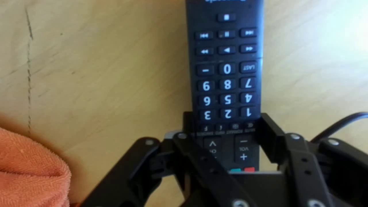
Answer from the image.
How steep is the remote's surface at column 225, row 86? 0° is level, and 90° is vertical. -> 2 deg
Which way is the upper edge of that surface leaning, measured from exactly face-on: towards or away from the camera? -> towards
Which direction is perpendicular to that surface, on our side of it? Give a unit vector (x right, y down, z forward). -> x=0.00, y=0.27, z=-0.96
